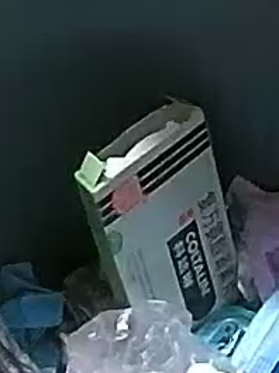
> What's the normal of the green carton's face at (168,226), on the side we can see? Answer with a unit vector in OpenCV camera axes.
x=0.65, y=0.31, z=-0.69
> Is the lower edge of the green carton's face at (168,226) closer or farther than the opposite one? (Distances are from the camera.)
farther
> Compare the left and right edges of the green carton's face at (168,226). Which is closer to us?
left
